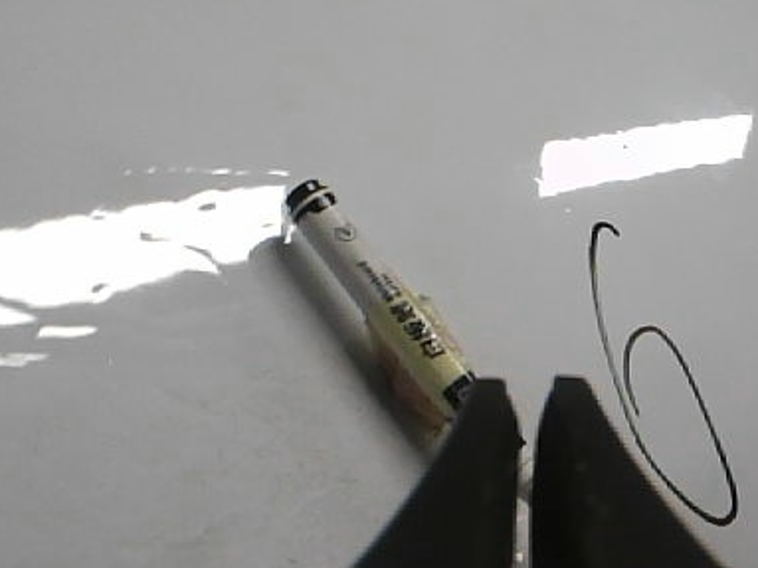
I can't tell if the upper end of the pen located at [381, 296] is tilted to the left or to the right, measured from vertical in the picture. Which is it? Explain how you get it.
Ends: upper [296, 186]; lower [465, 406]
Result: left
